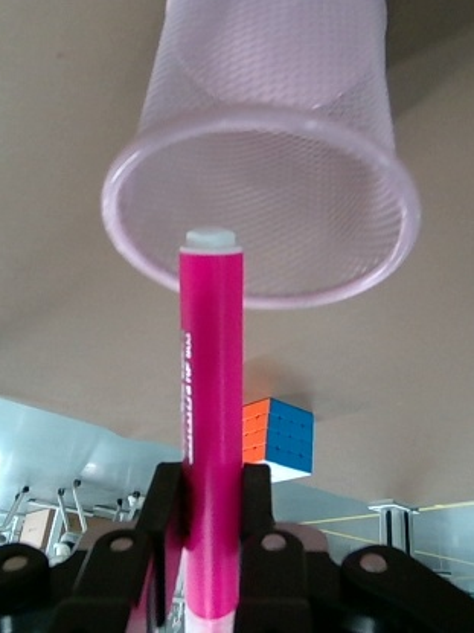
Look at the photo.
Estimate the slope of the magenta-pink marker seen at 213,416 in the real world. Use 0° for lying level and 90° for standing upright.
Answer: 48°
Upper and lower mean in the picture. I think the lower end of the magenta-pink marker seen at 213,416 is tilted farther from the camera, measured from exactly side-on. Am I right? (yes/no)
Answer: yes
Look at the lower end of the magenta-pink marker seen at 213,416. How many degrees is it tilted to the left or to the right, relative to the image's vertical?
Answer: right by 1°
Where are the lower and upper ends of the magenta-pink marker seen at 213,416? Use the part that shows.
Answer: 216,632 and 210,228
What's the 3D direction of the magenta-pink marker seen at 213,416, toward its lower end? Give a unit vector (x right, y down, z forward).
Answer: x=0.01, y=0.97, z=0.26
